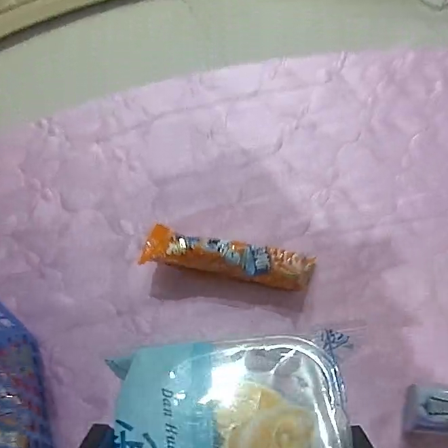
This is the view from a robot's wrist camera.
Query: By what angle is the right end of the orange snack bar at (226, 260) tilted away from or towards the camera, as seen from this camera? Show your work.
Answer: Ends: right (312, 279); left (140, 243)
Axis, left to right (right, down, forward): x=0.98, y=0.20, z=-0.09
Result: 4 degrees towards.
